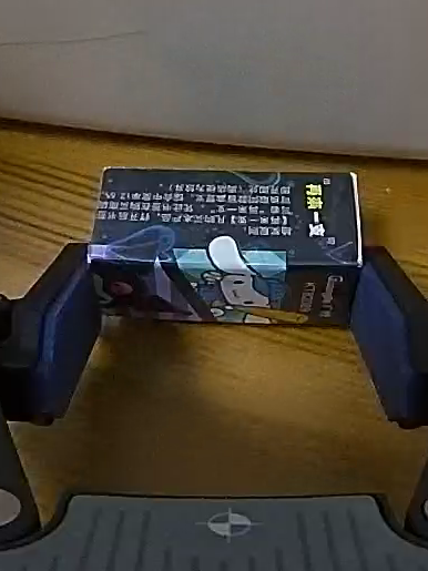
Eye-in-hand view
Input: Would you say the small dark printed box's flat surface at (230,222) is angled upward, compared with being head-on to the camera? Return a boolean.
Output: true
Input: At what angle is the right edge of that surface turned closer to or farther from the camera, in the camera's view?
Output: farther by 1°
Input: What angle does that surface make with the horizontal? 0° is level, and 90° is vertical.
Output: 4°
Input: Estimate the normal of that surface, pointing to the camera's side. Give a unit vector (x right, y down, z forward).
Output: [0.00, -0.47, -0.88]
